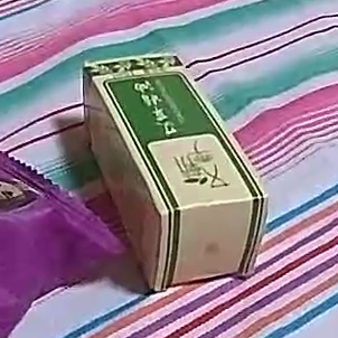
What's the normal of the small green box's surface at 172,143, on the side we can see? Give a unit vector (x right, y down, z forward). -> x=0.08, y=-0.75, z=-0.66
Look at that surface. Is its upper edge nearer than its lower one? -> nope
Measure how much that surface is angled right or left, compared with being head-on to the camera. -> 7° right
